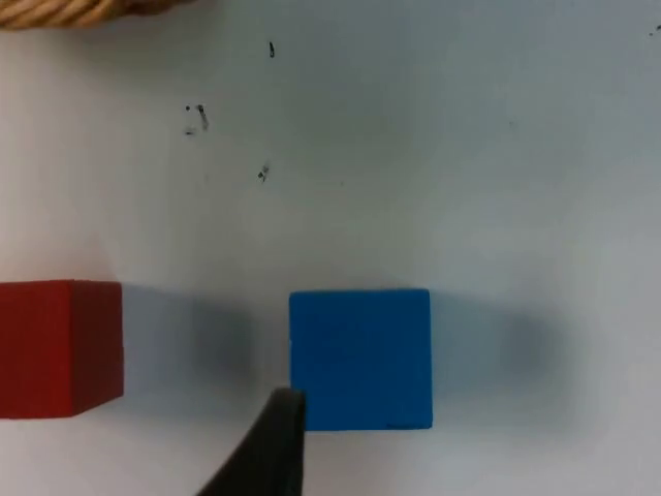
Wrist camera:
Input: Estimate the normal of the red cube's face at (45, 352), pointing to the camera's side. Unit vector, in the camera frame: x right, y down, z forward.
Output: (-0.03, -0.09, -1.00)
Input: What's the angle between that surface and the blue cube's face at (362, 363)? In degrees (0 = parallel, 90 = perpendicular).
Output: 1°
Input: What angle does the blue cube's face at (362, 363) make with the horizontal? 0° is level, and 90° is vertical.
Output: 1°
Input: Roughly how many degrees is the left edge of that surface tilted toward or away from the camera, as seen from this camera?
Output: 0°
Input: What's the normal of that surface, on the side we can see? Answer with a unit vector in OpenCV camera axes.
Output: (-0.05, -0.09, -0.99)
